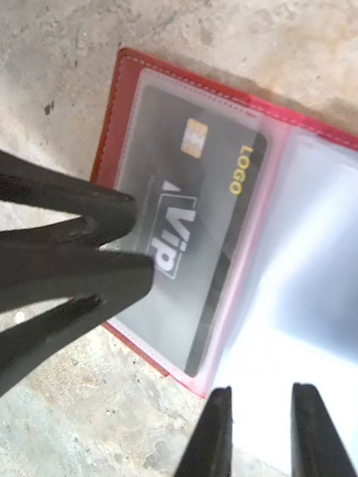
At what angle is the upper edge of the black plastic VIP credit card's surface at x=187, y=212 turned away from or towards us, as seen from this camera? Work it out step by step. Normal (right, down, forward): (-0.65, 0.19, -0.74)
Result: towards by 11 degrees
